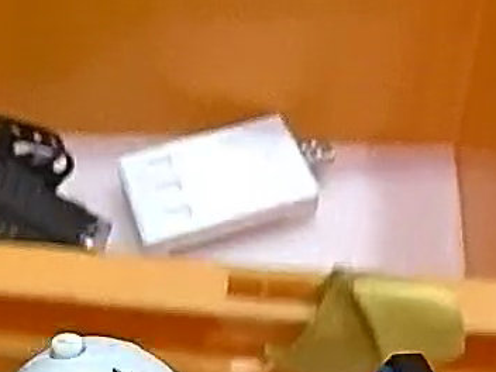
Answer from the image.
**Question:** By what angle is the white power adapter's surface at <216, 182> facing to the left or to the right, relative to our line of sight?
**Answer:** 2° to the left.

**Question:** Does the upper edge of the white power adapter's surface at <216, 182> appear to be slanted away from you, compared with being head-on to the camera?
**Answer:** Yes.

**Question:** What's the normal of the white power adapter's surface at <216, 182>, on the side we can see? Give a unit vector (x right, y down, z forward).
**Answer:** x=0.00, y=-0.59, z=-0.81

